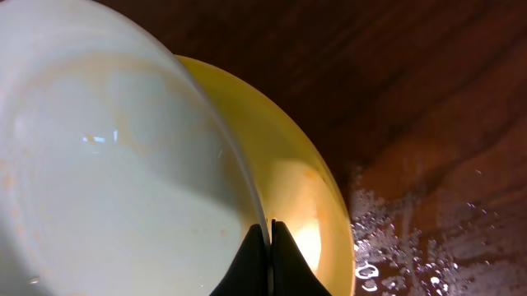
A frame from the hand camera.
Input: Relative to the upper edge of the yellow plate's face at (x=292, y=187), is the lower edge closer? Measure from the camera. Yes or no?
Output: No
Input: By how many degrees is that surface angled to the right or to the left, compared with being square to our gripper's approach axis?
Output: 11° left
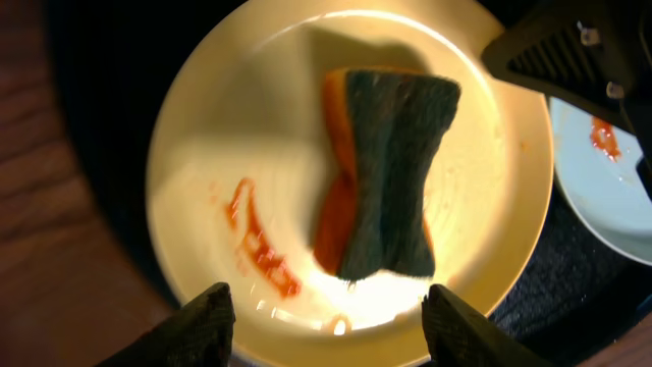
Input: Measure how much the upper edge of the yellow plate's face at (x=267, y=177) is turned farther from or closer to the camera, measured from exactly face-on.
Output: 11° closer
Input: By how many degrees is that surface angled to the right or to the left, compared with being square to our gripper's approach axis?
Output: 12° right
